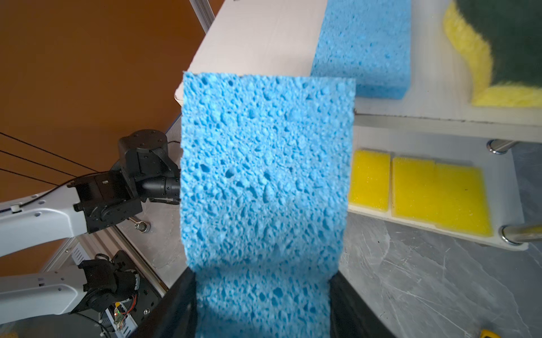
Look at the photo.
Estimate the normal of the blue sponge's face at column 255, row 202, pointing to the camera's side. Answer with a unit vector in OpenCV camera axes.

x=0.01, y=0.07, z=-1.00

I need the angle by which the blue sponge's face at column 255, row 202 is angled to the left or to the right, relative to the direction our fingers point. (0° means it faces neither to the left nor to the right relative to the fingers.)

Left by 2°.

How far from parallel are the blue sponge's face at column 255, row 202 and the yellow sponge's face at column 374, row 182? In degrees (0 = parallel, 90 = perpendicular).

31°.

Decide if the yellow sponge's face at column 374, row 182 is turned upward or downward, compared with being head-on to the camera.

Up.

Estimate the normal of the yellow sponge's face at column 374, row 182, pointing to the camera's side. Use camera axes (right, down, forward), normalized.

x=-0.24, y=-0.38, z=-0.89

